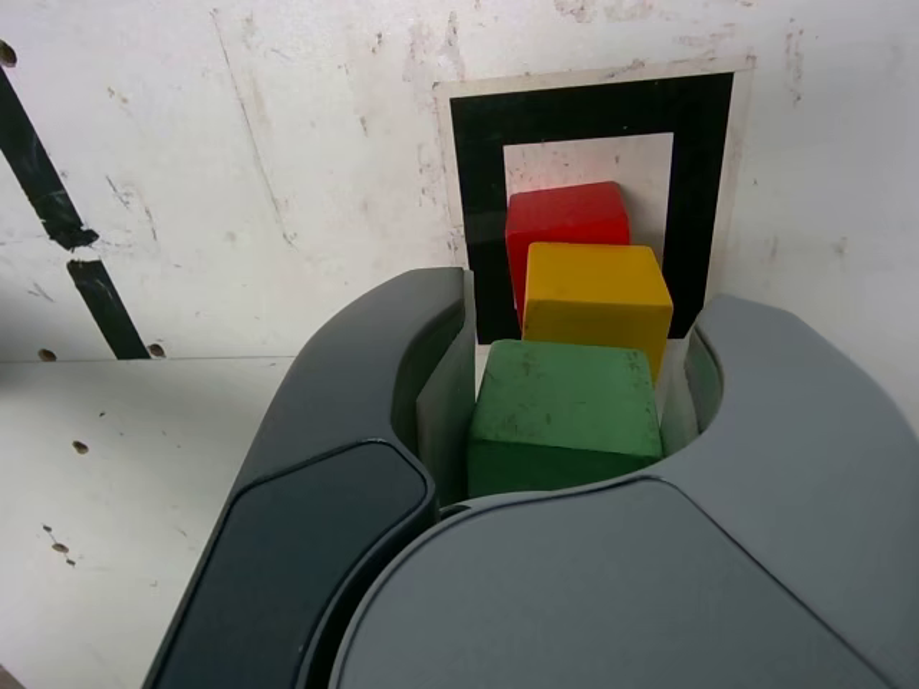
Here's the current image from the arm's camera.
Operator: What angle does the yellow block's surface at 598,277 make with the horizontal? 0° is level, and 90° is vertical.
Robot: 89°
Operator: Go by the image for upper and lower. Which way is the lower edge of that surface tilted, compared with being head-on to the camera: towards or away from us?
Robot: Towards us
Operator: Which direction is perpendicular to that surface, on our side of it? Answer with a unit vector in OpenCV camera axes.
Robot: [-0.02, -0.83, -0.56]
